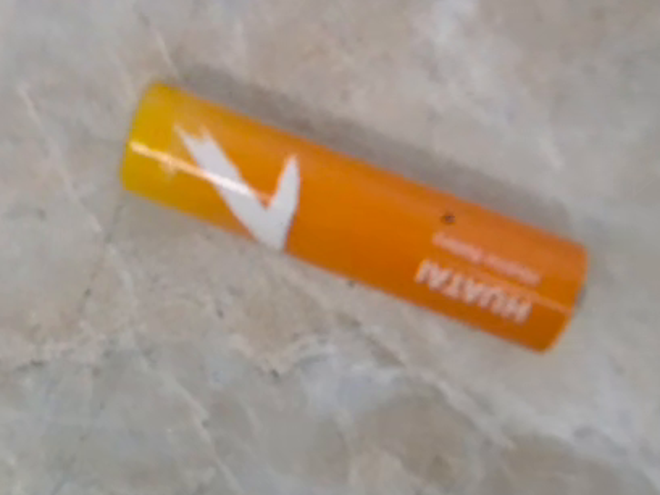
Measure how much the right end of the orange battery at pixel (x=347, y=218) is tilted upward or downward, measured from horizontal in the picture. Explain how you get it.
Ends: right (x=574, y=308); left (x=129, y=131)
Result: 22 deg down
